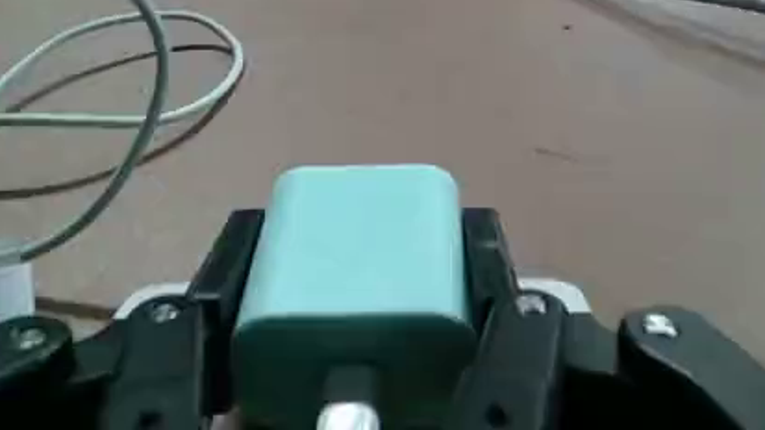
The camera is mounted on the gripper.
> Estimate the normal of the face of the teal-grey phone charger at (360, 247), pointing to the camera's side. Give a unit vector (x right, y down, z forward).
[-0.05, -0.78, -0.62]
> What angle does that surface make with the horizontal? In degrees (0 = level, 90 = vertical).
2°
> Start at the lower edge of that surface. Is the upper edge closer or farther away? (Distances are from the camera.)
Farther away
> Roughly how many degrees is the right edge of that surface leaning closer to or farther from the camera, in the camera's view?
6° closer to the camera
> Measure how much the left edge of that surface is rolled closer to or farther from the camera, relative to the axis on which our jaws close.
1° farther from the camera
